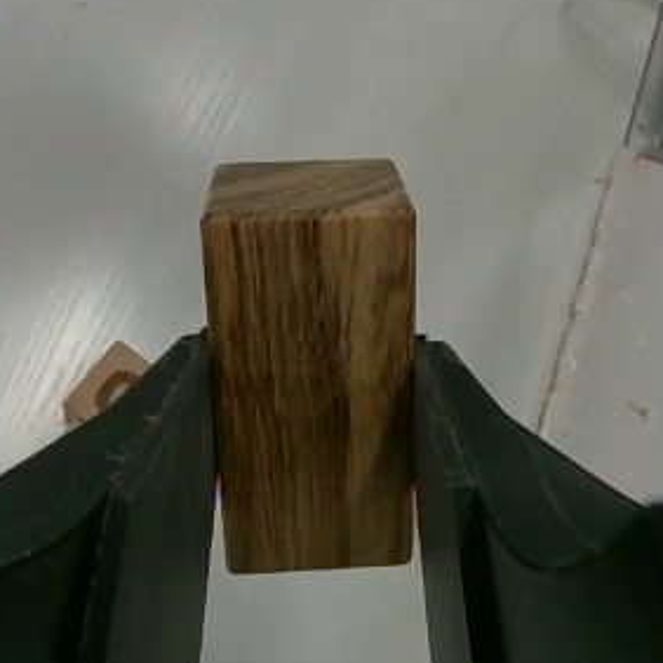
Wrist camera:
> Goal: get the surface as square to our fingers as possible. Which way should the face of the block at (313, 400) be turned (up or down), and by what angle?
Turn it 31 deg down
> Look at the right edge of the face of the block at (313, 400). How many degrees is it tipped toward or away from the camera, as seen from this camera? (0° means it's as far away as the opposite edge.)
1 deg away from the camera
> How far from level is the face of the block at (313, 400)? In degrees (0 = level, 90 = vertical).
39 deg
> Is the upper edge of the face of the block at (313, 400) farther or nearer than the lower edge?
Nearer
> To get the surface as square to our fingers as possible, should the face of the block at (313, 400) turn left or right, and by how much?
Turn it 4 deg left
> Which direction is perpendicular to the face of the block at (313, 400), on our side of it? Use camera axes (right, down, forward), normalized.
[0.04, 0.41, -0.91]
